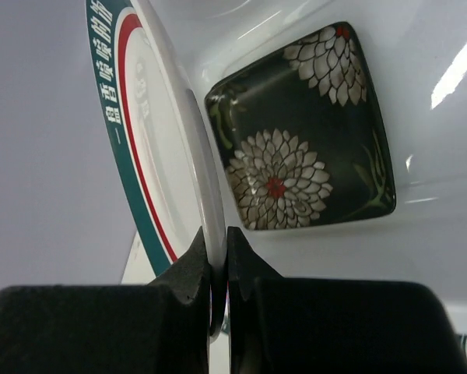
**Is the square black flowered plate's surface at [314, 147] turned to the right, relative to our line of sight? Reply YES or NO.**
NO

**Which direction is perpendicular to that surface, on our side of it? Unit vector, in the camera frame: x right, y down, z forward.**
(-0.61, 0.19, -0.77)

